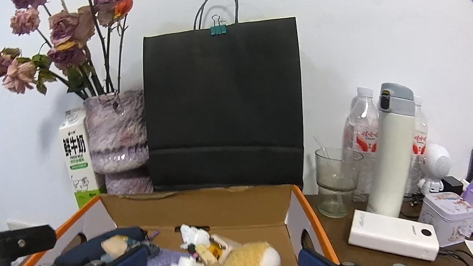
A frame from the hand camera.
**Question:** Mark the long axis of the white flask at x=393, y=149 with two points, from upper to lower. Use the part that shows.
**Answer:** x=397, y=83 and x=381, y=214

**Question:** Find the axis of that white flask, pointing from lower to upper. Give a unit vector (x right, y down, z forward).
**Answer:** (-0.07, -0.98, -0.19)

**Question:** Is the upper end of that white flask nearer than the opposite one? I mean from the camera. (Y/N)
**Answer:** Y

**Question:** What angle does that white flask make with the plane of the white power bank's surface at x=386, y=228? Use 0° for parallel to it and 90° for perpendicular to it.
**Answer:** 87 degrees

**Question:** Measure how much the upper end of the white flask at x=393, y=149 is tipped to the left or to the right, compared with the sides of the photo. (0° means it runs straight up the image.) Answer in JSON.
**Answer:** {"direction": "right", "degrees": 7}

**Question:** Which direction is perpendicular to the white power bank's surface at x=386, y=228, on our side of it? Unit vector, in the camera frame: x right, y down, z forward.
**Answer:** (-0.10, -0.97, -0.24)

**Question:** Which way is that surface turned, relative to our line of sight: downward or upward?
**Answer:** Up

